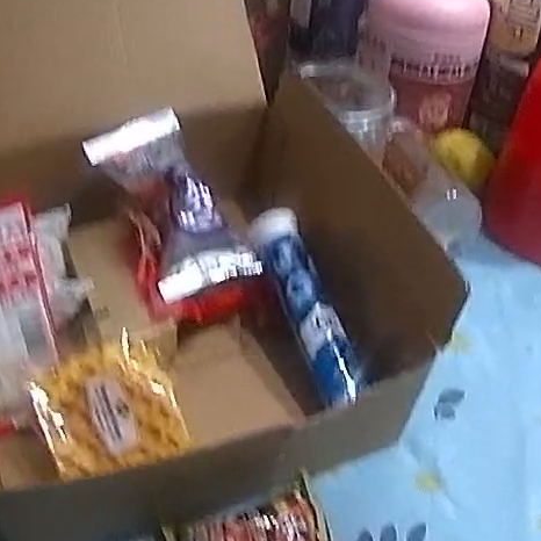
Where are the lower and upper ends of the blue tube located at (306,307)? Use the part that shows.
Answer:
(348,403) and (264,212)
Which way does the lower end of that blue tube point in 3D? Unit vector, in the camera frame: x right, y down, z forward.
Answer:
x=0.37, y=0.85, z=-0.38
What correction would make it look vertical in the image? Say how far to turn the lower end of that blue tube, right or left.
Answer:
Turn it left by 24°.
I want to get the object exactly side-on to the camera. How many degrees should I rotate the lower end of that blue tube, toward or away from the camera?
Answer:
Turn it away from the camera by 19°.
